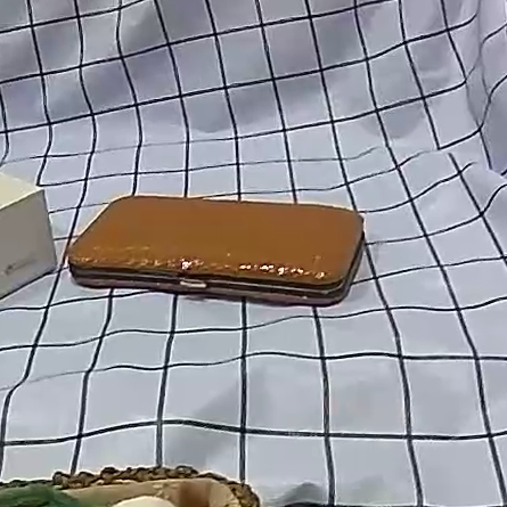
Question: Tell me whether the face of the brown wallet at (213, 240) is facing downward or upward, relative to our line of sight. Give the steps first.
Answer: Normal (right, down, forward): x=-0.09, y=-0.84, z=-0.53
Result: Up

